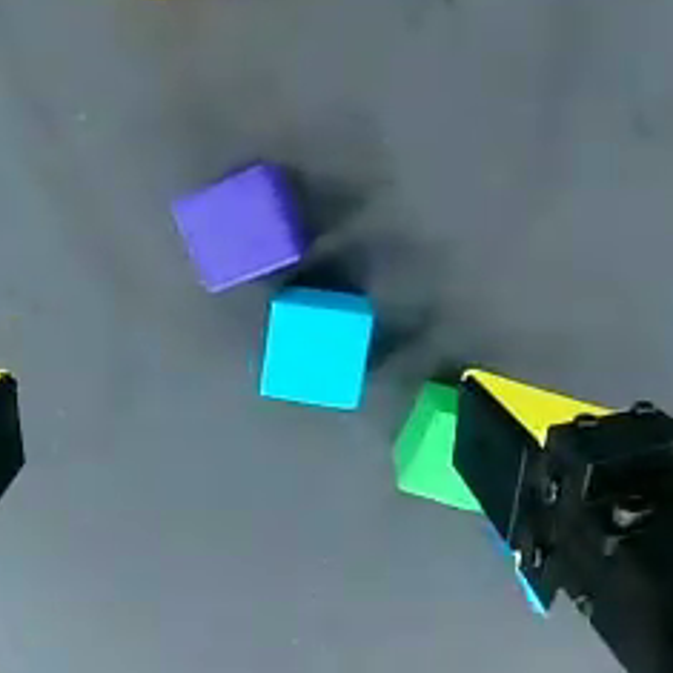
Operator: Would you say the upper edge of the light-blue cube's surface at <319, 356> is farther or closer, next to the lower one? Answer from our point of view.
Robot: Closer
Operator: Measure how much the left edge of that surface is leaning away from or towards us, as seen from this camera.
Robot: 4 deg away from us
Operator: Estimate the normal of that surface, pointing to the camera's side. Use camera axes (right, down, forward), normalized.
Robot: x=-0.04, y=0.27, z=-0.96
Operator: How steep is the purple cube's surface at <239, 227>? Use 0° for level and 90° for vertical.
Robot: 1 deg
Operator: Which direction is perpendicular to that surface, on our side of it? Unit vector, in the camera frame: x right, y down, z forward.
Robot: x=-0.01, y=0.28, z=-0.96
